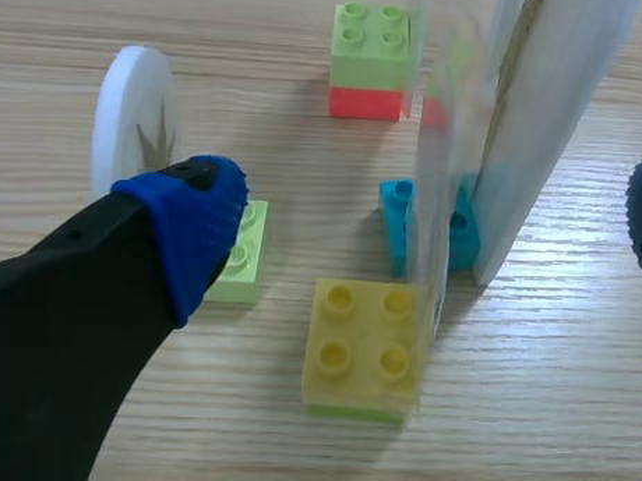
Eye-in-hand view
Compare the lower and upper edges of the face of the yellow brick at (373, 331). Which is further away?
Upper.
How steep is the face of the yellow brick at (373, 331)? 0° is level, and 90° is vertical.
4 deg.
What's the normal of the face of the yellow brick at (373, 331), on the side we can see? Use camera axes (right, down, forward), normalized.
x=-0.09, y=-0.46, z=-0.89
